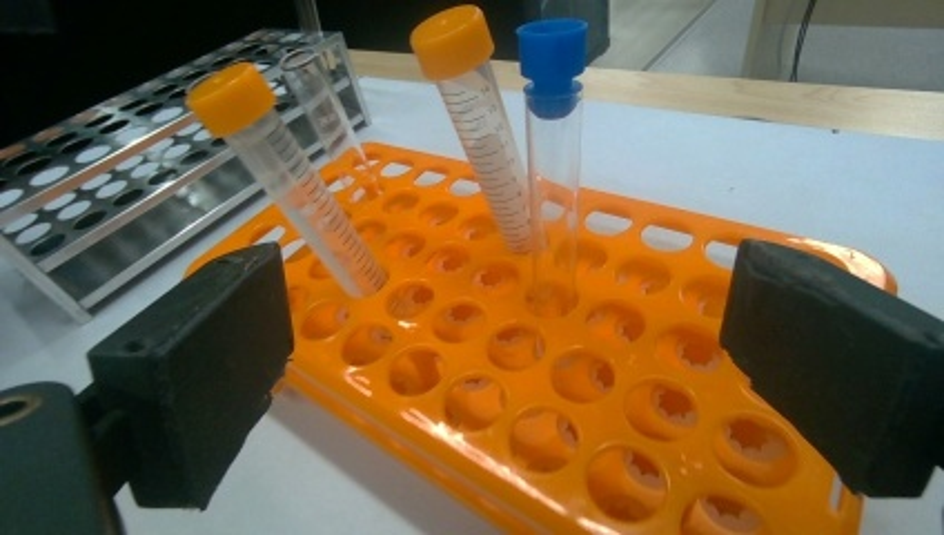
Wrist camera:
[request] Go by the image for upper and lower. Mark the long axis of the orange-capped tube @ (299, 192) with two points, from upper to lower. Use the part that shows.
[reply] (212, 75) and (374, 293)
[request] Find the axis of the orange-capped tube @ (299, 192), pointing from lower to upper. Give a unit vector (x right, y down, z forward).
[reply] x=-0.31, y=-0.64, z=-0.70
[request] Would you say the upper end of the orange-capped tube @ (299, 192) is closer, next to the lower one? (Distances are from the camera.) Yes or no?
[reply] Yes
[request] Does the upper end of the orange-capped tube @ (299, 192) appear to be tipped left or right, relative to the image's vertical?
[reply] Left
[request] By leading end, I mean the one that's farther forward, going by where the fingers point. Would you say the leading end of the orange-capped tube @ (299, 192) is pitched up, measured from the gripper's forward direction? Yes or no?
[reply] No
